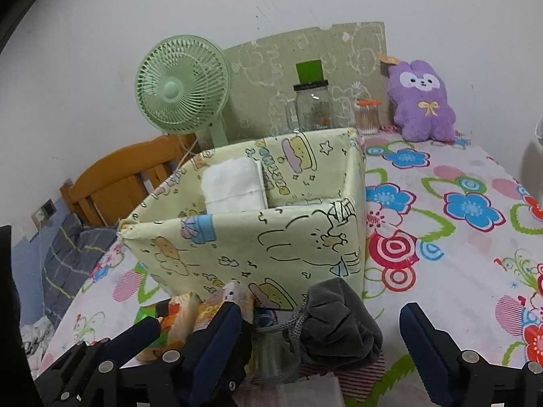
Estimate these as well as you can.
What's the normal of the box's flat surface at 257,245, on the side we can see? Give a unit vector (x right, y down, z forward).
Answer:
[-0.26, 0.55, -0.79]
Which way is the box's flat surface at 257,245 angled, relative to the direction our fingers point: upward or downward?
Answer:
Down.
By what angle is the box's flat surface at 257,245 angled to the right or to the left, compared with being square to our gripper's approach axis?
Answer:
Left by 7 degrees.
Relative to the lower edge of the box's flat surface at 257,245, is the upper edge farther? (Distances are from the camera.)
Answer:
No.
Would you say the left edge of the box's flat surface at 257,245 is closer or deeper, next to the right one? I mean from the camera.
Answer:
Deeper.
